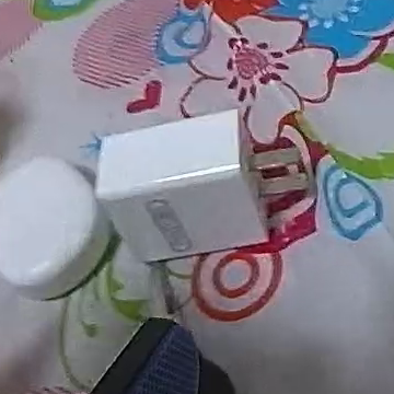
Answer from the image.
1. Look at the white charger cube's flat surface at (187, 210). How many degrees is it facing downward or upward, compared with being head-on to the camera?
down by 53°
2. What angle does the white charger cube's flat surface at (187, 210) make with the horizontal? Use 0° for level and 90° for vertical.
89°
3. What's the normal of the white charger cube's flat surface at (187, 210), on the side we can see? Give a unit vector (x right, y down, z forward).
(-0.02, 0.78, -0.62)
